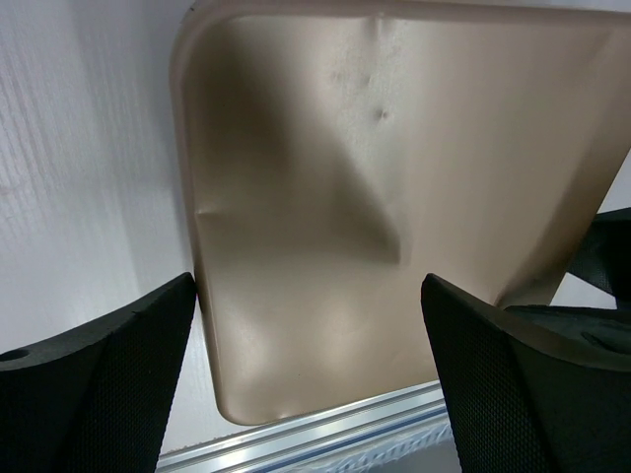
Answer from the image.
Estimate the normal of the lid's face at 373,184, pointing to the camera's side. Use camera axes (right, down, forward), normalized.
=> (0.30, 0.53, -0.80)
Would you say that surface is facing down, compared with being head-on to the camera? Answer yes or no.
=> Yes
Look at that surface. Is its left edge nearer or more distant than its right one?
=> Nearer
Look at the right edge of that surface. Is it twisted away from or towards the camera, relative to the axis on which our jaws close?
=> Away from the camera
